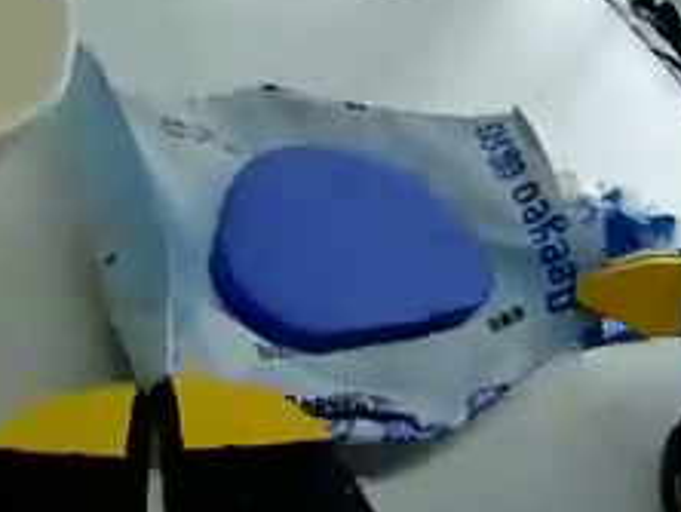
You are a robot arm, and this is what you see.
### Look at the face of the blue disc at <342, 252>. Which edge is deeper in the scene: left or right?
Right.

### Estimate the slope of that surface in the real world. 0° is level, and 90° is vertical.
5 degrees.

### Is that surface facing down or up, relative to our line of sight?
Up.

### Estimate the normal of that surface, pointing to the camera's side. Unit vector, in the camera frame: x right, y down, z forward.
(0.54, -0.51, -0.67)

